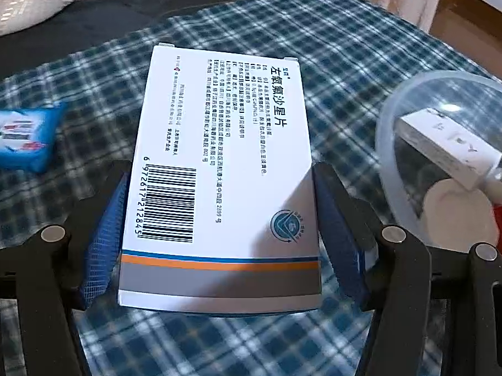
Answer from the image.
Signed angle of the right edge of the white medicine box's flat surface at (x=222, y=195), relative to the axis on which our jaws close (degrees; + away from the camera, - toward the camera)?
7
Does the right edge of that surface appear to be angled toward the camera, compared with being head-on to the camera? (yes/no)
No
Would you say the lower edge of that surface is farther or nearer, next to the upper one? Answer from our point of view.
Nearer
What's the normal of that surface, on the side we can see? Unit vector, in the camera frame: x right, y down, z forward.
(0.22, -0.32, -0.92)
